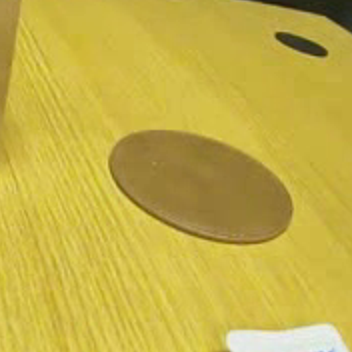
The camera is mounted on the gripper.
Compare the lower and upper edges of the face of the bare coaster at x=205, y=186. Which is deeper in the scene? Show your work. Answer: Normal (right, down, forward): (0.31, -0.80, -0.51)
Result: The upper edge
